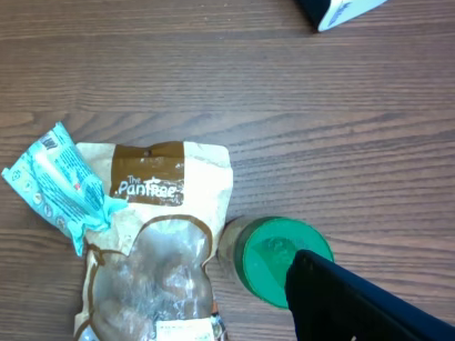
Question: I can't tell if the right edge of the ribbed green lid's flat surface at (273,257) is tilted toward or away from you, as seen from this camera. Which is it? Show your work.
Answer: Normal (right, down, forward): x=0.25, y=-0.11, z=-0.96
Result: away

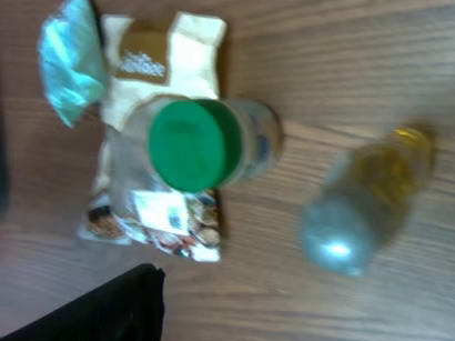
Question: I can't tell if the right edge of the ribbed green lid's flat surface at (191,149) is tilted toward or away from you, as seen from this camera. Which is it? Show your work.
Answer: Normal (right, down, forward): x=-0.58, y=0.17, z=-0.79
Result: toward

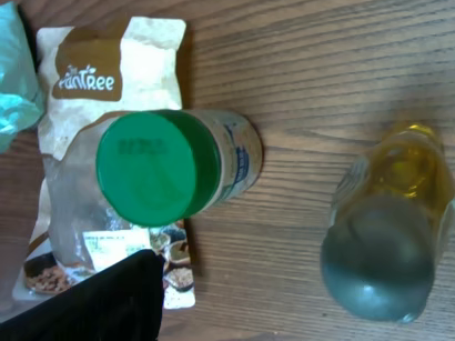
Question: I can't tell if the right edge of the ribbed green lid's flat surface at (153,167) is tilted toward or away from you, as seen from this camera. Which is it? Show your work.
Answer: Normal (right, down, forward): x=-0.50, y=0.16, z=-0.85
Result: toward

